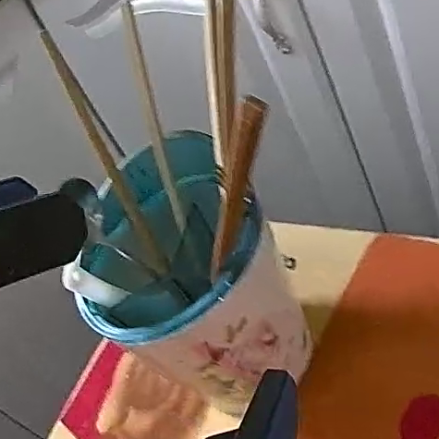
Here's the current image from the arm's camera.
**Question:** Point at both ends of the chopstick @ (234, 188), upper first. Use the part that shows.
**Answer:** (253, 96) and (218, 280)

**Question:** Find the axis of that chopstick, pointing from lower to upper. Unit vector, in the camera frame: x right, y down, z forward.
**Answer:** (0.10, -0.65, -0.75)

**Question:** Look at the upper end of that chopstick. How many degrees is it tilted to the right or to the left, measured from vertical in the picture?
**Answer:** 11° to the right.

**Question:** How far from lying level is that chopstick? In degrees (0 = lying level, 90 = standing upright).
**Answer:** 57°.

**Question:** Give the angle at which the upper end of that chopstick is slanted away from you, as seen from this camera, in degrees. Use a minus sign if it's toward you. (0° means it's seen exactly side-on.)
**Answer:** -47

